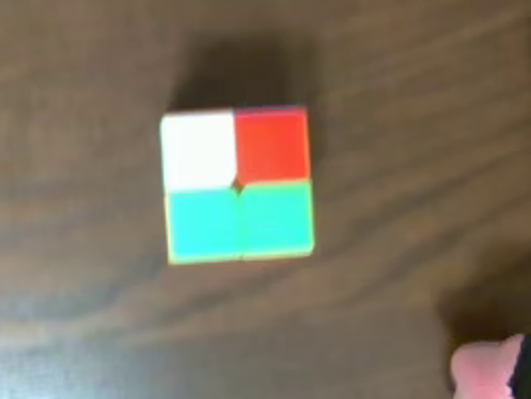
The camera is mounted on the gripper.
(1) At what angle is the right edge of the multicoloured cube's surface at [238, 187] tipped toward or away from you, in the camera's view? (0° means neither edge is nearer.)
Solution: away from me by 5 degrees
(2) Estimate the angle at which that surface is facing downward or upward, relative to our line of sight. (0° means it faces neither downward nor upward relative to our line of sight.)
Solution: downward by 4 degrees
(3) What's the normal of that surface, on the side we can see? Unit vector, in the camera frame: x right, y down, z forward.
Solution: x=0.12, y=0.08, z=-0.99
